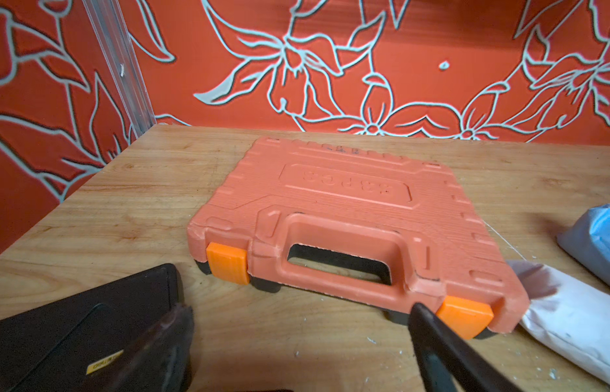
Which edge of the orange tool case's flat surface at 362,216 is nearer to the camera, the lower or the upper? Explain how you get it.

Normal (right, down, forward): x=0.08, y=-0.76, z=-0.64
Result: the lower edge

